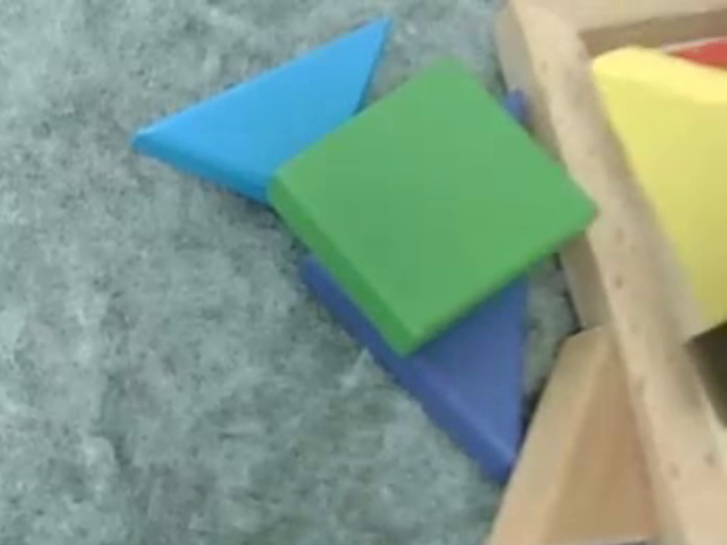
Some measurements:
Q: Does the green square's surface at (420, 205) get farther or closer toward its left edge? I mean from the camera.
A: Closer
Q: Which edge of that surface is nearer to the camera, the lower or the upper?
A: Lower
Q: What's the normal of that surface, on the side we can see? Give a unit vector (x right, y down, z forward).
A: x=0.23, y=-0.43, z=-0.87
